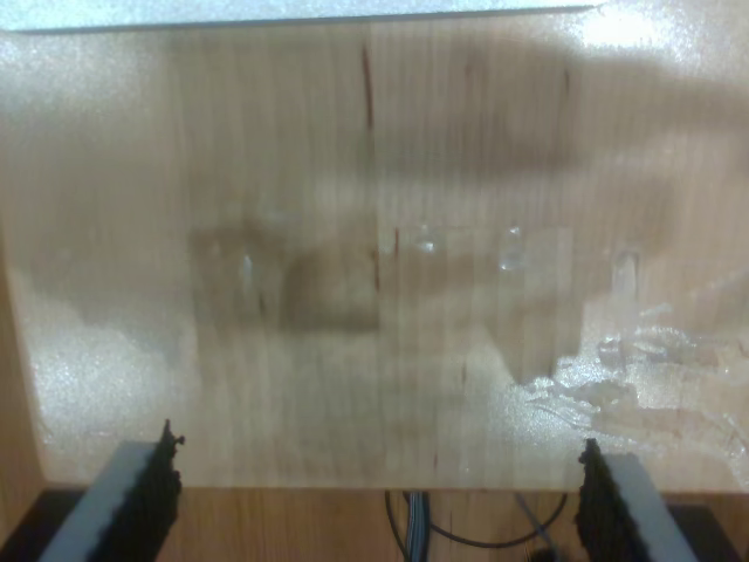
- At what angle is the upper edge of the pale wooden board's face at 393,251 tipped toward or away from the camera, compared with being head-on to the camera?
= toward by 14°
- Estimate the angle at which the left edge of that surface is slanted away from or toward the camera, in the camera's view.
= away by 2°
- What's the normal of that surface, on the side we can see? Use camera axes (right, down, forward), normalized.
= (-0.06, 0.29, -0.96)
